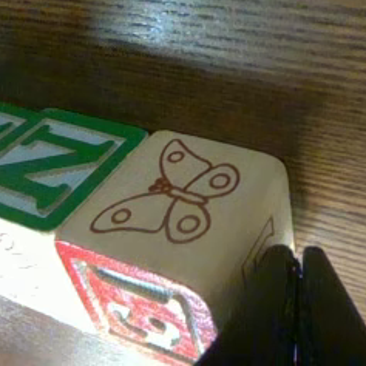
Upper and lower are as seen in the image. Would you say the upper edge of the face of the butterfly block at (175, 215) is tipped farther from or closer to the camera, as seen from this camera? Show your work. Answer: Normal (right, down, forward): (-0.20, -0.68, -0.71)
Result: Farther.
